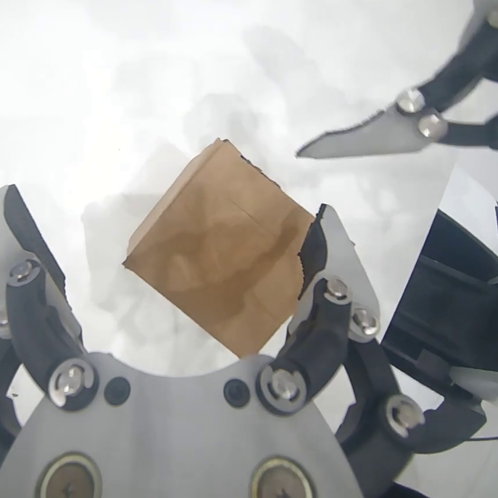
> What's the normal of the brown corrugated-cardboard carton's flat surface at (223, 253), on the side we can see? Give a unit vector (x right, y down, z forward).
(0.27, 0.17, -0.95)
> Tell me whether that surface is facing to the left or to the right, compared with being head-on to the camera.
Right.
